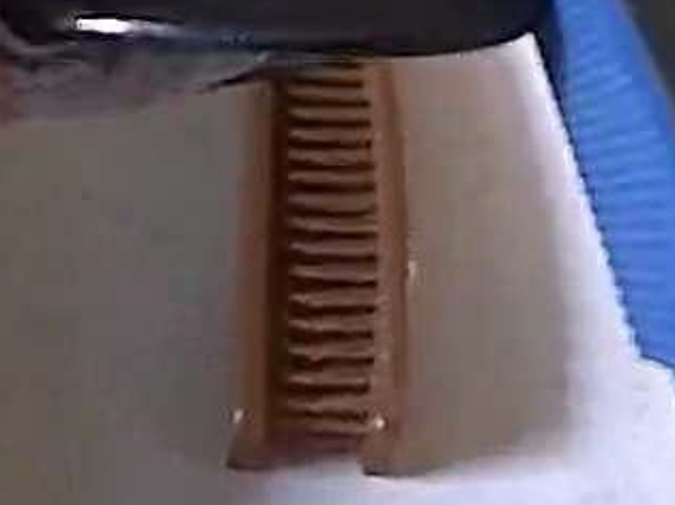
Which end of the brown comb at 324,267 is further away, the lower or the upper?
the upper end
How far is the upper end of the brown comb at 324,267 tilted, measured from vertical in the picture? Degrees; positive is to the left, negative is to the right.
-3
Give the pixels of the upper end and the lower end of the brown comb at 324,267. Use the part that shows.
332,62 and 313,470
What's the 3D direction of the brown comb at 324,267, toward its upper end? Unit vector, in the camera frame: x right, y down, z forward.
[0.02, -0.81, 0.58]
